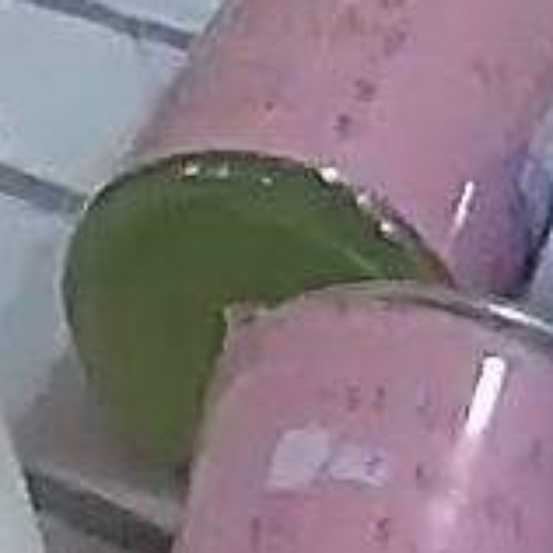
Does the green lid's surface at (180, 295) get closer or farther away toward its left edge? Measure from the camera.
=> Farther away
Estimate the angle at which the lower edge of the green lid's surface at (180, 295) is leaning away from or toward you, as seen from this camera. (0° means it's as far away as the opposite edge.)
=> Away by 36 deg
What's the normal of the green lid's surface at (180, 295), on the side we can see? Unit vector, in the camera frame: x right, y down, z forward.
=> x=-0.36, y=0.53, z=-0.77
